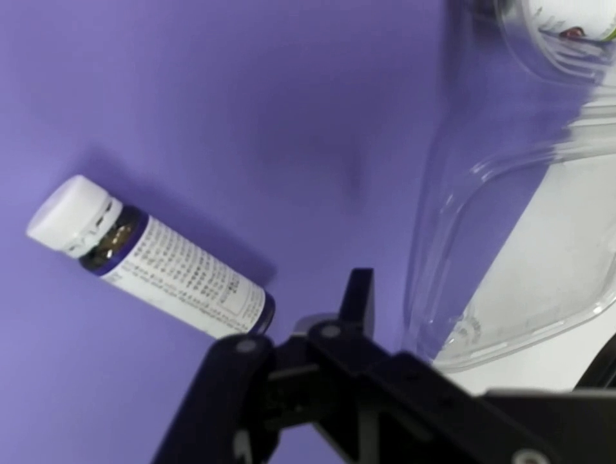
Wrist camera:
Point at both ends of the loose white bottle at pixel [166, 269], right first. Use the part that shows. [266, 328] and [46, 199]
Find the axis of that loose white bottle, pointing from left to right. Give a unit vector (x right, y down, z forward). [0.68, 0.56, 0.46]
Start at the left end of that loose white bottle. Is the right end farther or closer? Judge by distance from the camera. farther
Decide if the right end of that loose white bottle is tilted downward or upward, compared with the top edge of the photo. down
